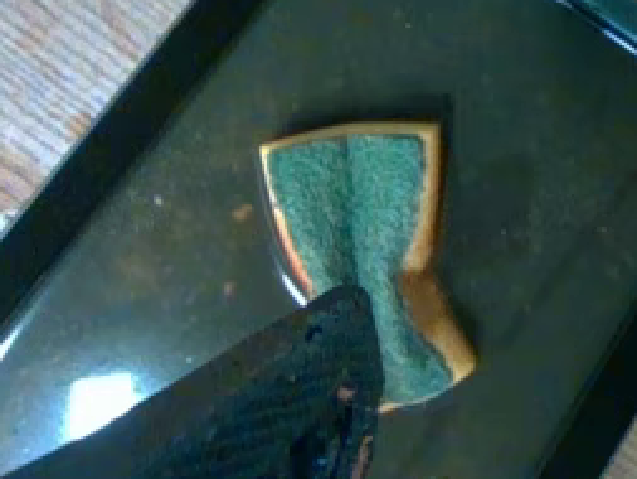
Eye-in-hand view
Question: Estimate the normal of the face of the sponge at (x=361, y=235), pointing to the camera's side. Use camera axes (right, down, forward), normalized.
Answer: x=-0.06, y=0.15, z=-0.99

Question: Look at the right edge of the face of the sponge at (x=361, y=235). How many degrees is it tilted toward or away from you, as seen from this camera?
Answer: 1° toward.

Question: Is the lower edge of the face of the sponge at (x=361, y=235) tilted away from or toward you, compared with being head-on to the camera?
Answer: Away.

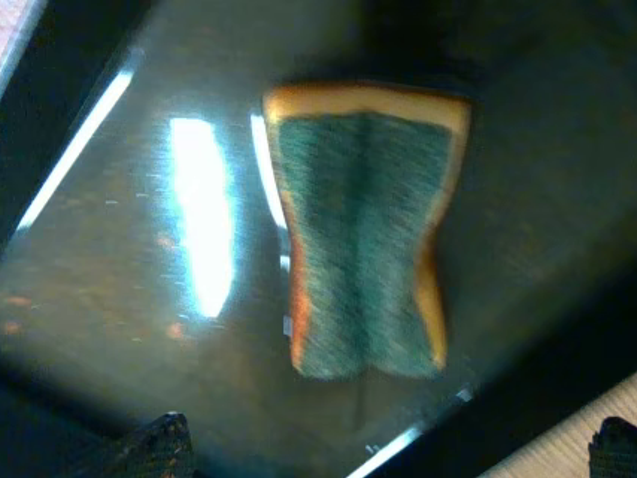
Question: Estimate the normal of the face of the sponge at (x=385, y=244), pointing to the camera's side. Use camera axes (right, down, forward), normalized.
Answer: x=-0.05, y=0.42, z=-0.91

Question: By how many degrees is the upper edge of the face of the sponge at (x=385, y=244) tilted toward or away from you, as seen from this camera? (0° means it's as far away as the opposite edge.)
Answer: 25° toward.

